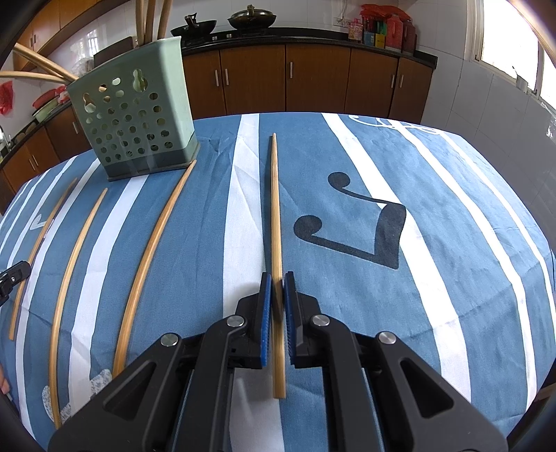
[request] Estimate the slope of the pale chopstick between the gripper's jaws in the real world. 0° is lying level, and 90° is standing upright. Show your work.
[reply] Ends: lower <279, 398>; upper <274, 133>
Axis, upper to lower (right, down, forward): (0.02, 0.76, -0.65)
Up: (0.00, -0.65, -0.76)
Result: 0°
